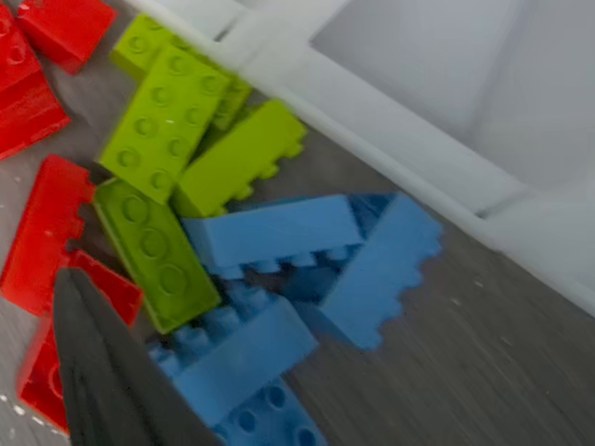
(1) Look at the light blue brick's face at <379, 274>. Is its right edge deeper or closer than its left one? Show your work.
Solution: Normal (right, down, forward): [0.51, -0.02, -0.86]
Result: deeper
